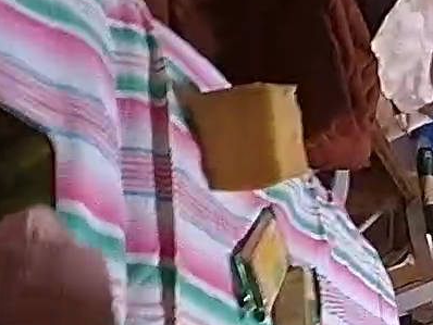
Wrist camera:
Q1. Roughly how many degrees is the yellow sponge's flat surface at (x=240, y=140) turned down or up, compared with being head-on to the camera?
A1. 9° down

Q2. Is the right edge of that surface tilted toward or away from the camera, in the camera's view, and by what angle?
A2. 14° toward the camera

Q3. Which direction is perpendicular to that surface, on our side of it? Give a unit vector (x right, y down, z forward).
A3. [-0.28, 0.17, -0.94]

